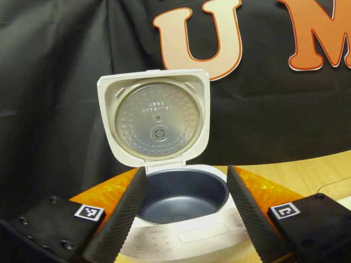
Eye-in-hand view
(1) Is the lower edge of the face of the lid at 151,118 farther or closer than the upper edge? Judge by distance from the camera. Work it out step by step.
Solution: Normal (right, down, forward): [0.26, 0.39, -0.89]
Result: Farther.
